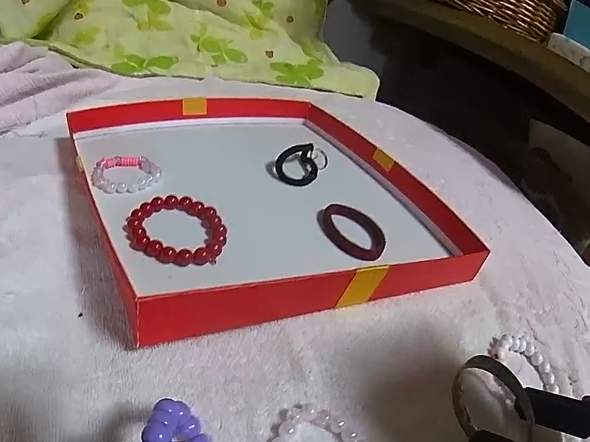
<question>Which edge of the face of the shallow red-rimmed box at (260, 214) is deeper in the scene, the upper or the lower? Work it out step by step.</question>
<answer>Normal (right, down, forward): (0.25, -0.81, -0.52)
Result: Upper.</answer>
